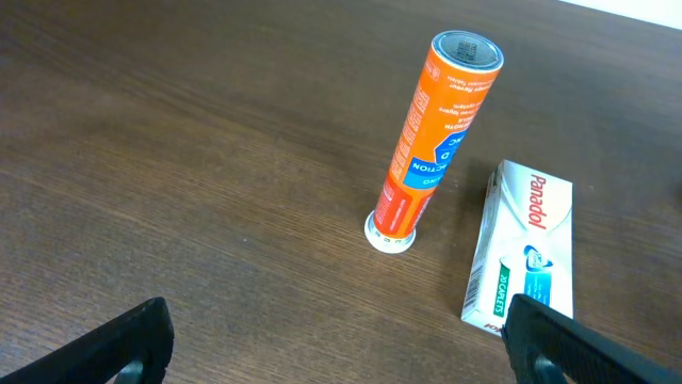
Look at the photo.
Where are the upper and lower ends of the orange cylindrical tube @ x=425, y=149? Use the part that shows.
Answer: x=476, y=34 and x=380, y=250
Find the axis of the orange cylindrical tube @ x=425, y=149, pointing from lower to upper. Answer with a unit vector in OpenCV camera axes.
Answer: x=0.11, y=-0.58, z=-0.81
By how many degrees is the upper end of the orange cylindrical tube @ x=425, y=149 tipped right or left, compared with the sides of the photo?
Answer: Right by 24°.
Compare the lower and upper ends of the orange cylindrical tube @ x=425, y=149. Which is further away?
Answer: Lower.
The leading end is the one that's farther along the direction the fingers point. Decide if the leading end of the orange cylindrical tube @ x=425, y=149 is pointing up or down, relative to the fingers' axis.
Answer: Down.
